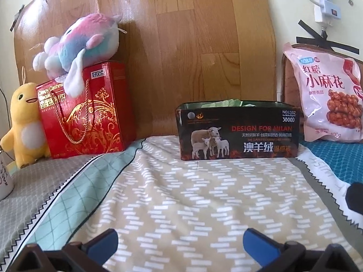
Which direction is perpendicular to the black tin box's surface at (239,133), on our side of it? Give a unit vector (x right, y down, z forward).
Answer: x=-0.11, y=0.24, z=-0.96
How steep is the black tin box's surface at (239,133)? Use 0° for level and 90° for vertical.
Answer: 86°
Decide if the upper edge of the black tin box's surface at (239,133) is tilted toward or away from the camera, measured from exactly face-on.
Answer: toward the camera
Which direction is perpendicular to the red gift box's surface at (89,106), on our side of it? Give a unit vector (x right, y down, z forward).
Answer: x=-0.05, y=0.28, z=-0.96
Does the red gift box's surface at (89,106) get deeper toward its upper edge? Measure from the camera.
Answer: no
